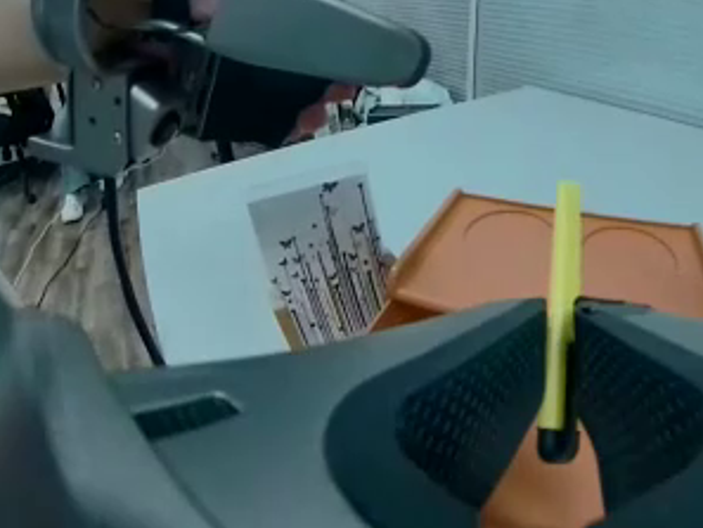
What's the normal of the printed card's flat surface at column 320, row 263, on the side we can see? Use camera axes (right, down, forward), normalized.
[0.31, 0.36, -0.88]
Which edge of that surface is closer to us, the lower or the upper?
Upper
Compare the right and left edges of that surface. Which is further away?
Right
